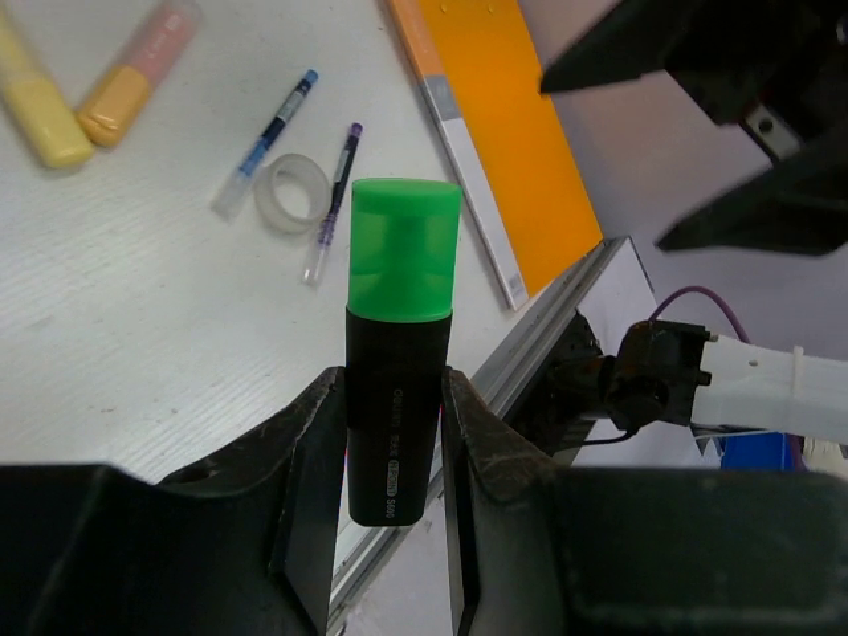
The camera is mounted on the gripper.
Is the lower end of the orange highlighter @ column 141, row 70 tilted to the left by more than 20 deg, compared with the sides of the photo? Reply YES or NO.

YES

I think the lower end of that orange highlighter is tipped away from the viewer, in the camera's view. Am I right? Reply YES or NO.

NO

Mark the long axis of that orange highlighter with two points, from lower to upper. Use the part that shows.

column 88, row 138 and column 194, row 1

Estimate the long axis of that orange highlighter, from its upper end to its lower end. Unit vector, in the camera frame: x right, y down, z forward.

(-0.21, 0.85, -0.49)

